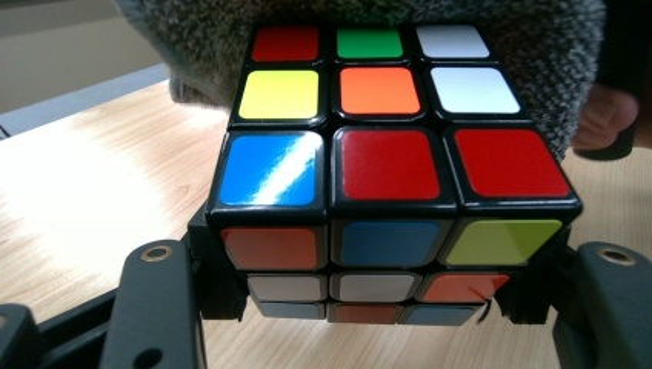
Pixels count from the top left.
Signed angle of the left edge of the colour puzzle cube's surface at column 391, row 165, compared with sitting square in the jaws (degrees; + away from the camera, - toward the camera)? 2
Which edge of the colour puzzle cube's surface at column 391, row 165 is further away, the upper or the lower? Upper
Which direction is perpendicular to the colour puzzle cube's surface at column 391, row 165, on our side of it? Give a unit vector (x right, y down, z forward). [-0.02, -0.54, -0.84]
